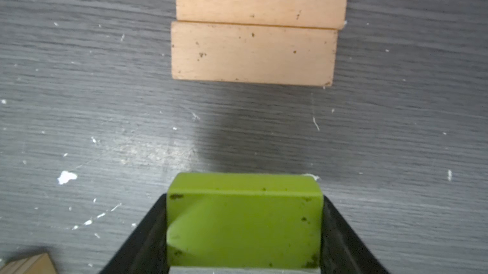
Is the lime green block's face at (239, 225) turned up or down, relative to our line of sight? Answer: down
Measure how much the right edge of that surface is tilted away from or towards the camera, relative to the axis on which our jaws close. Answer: 0°
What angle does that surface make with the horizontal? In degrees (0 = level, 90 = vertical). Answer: 6°
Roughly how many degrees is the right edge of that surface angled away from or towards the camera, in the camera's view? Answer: towards by 3°
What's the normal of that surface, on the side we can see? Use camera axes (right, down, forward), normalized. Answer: x=-0.03, y=0.28, z=-0.96
